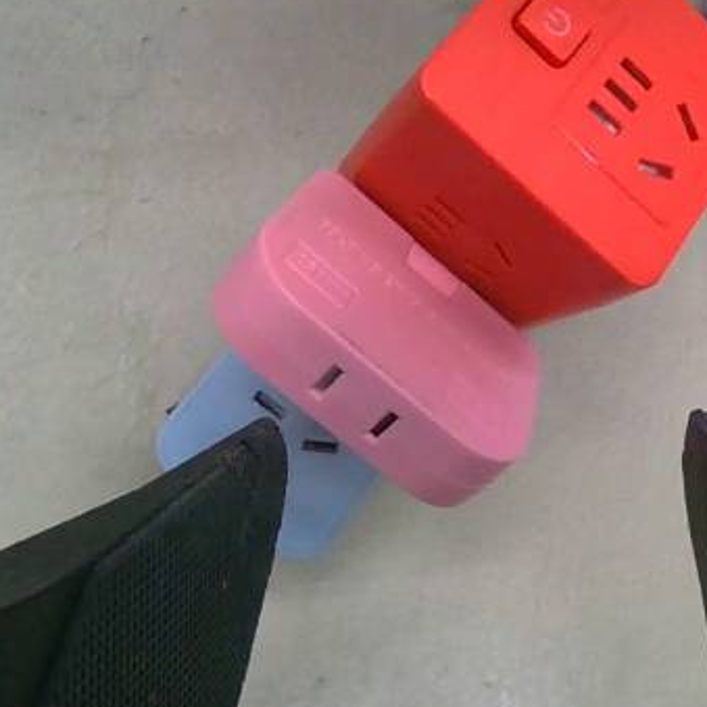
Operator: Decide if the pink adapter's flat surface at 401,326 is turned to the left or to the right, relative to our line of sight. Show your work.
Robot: Normal (right, down, forward): x=0.55, y=-0.53, z=-0.65
Result: right
